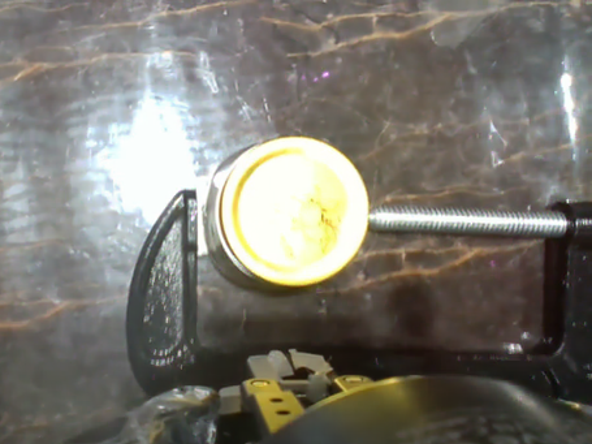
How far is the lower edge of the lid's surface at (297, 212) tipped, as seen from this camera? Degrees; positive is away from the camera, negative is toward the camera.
-3
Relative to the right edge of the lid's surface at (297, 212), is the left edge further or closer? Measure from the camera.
Closer
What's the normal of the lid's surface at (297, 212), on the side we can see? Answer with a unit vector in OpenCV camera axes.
[0.19, -0.04, -0.98]
